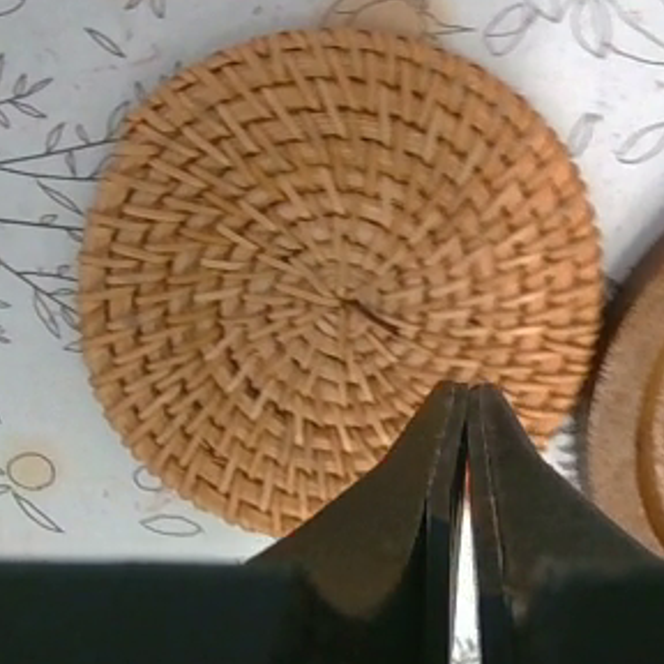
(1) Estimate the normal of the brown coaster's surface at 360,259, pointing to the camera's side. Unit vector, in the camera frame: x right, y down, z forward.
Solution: (-0.01, 0.30, -0.95)
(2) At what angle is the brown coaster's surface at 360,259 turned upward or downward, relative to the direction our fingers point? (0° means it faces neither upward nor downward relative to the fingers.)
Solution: 35° up
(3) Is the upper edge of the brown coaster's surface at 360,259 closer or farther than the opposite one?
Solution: closer
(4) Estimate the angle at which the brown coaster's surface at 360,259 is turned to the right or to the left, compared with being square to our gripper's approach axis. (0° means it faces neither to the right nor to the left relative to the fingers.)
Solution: 10° right
